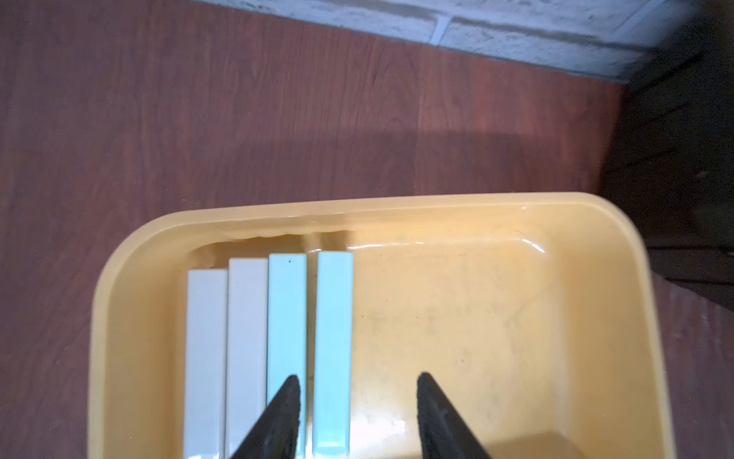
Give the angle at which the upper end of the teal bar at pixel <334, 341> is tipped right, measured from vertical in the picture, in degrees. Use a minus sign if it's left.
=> 1
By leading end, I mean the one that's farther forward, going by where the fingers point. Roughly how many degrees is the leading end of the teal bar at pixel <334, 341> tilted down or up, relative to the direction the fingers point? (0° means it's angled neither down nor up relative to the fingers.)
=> Up by 59°
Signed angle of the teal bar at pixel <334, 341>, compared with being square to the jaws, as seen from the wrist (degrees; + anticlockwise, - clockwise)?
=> -1
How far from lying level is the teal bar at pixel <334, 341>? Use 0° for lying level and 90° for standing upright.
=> 2°
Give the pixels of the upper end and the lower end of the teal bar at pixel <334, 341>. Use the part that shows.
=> <336, 252> and <331, 456>
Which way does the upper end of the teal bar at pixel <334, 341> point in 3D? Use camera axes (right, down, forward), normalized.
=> (0.02, -1.00, 0.09)
